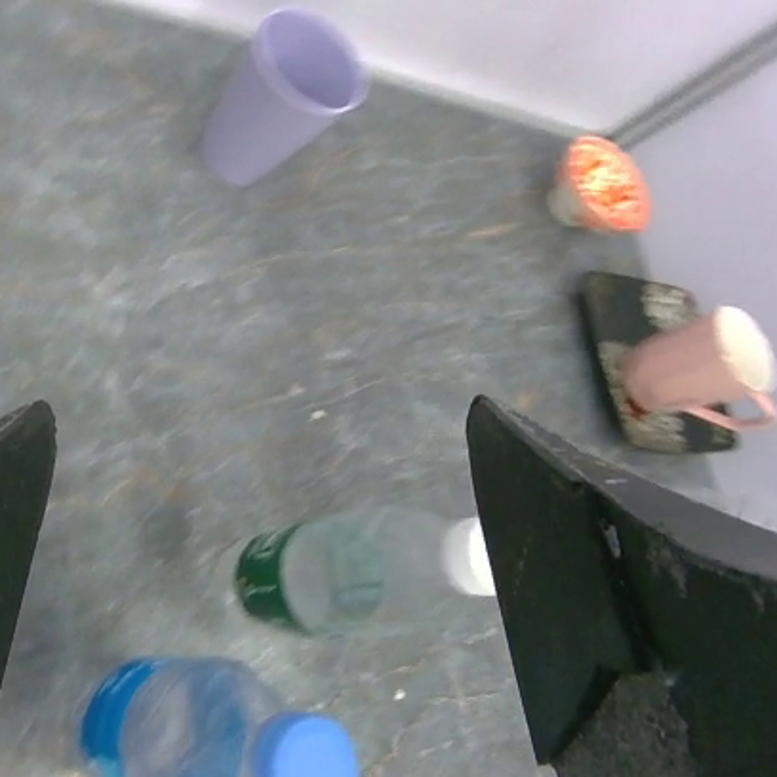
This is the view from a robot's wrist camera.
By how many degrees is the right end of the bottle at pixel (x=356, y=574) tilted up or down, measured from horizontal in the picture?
up by 3°
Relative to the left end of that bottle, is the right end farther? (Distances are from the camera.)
no
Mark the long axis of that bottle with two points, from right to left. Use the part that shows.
(x=491, y=565) and (x=224, y=581)
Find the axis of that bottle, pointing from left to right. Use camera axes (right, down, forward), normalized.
[0.74, -0.23, -0.63]
